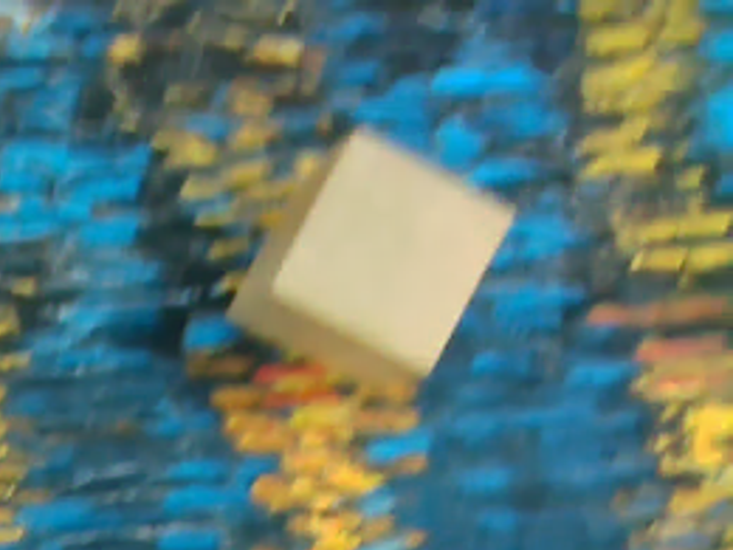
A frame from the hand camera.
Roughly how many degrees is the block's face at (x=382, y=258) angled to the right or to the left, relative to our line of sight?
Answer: 19° to the right.
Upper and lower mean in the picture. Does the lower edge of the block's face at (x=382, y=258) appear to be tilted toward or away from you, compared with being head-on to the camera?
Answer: Toward me.
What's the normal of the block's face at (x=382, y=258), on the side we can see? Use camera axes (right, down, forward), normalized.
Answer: [0.32, -0.18, -0.93]
